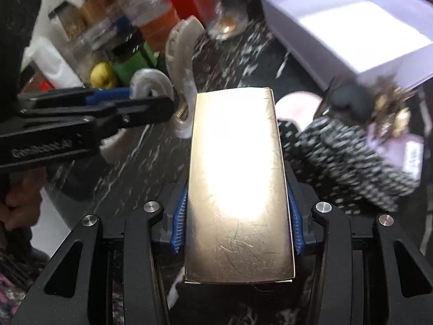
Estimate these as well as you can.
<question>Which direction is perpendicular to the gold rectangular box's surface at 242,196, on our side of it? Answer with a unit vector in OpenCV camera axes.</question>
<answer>[-0.19, -0.39, -0.90]</answer>
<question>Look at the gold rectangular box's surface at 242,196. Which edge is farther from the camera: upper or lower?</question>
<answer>Upper</answer>
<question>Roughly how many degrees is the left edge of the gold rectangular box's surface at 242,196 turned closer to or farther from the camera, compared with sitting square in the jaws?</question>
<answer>6 degrees farther</answer>
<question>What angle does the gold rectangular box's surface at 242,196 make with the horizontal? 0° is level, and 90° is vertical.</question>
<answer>10 degrees</answer>
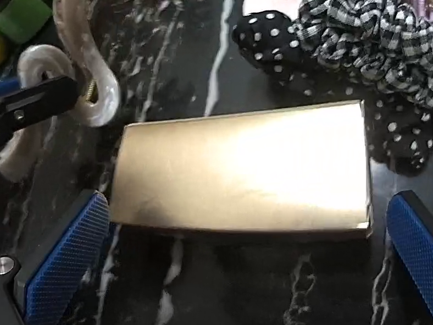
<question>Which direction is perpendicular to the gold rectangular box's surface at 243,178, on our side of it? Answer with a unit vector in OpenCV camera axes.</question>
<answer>[-0.40, -0.29, -0.87]</answer>
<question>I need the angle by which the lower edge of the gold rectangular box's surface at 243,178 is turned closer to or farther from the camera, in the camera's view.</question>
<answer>15 degrees closer</answer>
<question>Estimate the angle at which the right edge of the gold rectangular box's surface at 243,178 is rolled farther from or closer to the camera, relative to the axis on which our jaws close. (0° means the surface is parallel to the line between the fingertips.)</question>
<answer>19 degrees closer</answer>
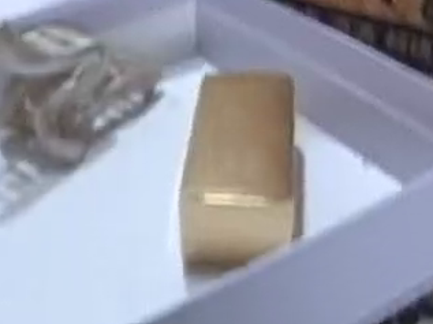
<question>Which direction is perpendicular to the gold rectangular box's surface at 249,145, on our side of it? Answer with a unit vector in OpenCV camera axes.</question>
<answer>[-0.01, -0.82, -0.57]</answer>
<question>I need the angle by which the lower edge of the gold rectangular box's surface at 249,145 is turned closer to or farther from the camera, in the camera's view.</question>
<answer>56 degrees closer</answer>
